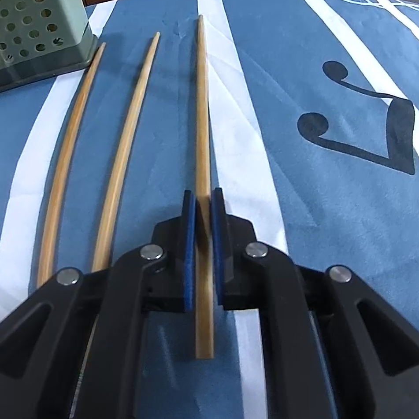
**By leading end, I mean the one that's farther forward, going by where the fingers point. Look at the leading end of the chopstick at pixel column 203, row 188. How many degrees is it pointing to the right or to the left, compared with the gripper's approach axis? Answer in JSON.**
{"direction": "left", "degrees": 1}

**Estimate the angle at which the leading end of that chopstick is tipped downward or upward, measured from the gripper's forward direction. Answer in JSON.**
{"direction": "up", "degrees": 36}

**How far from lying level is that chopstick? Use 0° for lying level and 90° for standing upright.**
0°.

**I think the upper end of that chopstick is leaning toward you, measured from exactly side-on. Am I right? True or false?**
False.

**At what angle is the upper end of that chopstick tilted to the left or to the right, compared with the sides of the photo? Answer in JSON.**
{"direction": "left", "degrees": 1}

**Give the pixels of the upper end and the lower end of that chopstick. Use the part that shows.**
column 201, row 15 and column 205, row 358

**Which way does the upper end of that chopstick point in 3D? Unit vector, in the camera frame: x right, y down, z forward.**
[-0.02, -0.92, 0.40]

